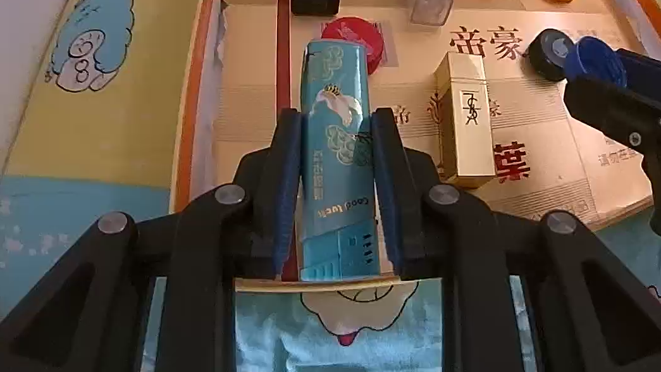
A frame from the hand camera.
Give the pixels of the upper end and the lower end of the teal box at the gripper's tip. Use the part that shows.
[336, 40] and [340, 280]
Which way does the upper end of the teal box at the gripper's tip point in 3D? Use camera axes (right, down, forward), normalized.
x=-0.01, y=-0.98, z=0.21
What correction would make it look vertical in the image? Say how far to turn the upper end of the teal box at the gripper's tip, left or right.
turn it 1 degree right
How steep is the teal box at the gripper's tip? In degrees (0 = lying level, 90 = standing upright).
5 degrees
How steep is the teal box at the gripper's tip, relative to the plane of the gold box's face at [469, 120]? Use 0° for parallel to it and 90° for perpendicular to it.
1 degree
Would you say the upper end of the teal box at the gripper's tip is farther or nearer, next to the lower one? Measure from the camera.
farther
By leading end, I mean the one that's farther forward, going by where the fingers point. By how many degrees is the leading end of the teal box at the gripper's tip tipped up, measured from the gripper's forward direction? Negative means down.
38
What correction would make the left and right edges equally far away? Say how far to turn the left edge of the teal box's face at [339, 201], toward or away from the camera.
turn it 8 degrees away from the camera
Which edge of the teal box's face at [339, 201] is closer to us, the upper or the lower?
lower
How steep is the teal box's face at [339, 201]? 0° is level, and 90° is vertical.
7 degrees
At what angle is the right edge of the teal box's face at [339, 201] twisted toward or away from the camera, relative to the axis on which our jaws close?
6 degrees away
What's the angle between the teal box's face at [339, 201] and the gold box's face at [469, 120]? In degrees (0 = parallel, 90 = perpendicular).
2 degrees
